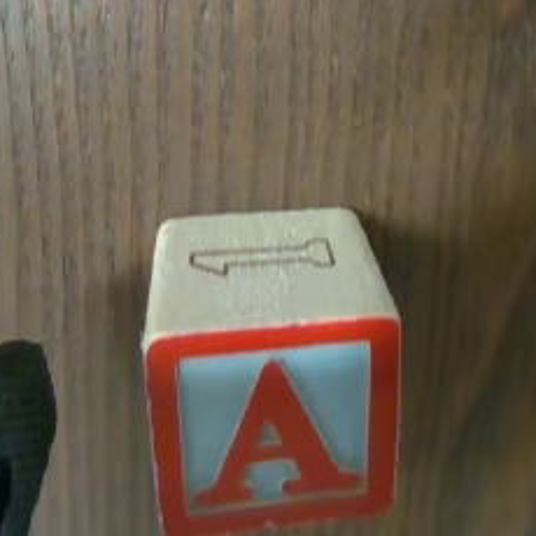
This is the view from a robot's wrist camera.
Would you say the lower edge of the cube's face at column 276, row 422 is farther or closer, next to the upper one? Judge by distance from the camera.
Farther
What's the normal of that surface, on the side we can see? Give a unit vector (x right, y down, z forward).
[0.08, 0.48, -0.88]
